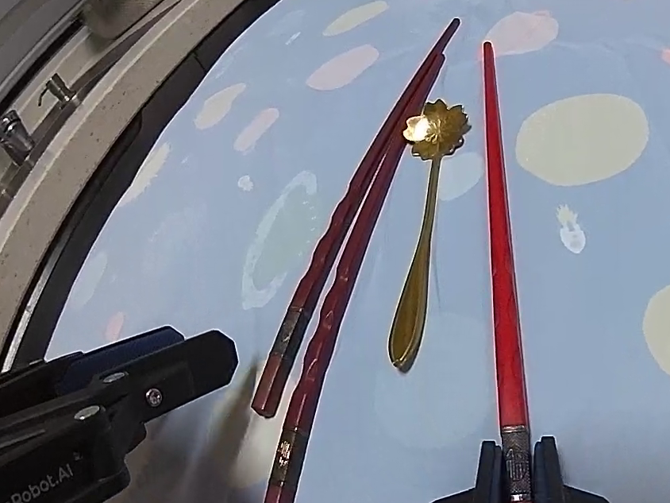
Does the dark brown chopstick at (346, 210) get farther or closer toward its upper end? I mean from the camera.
Farther.
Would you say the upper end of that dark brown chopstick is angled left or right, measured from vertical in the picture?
Right.
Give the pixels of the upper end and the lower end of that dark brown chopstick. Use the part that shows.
(458, 19) and (260, 415)
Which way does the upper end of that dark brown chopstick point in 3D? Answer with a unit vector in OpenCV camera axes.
[0.37, -0.82, 0.44]
